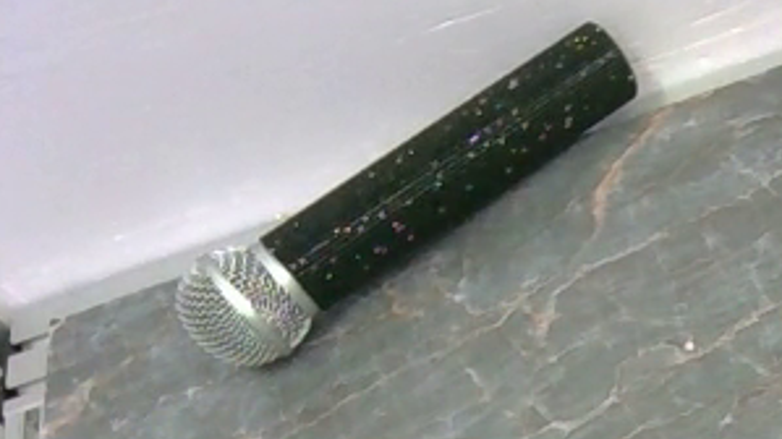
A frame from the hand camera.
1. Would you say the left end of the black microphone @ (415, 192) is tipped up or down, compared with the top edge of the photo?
down
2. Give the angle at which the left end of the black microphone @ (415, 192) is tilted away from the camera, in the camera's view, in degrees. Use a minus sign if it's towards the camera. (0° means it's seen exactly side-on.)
-8
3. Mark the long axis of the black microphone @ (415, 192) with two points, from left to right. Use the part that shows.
(196, 340) and (622, 53)
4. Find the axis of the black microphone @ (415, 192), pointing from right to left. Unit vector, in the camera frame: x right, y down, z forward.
[-0.80, 0.59, -0.10]
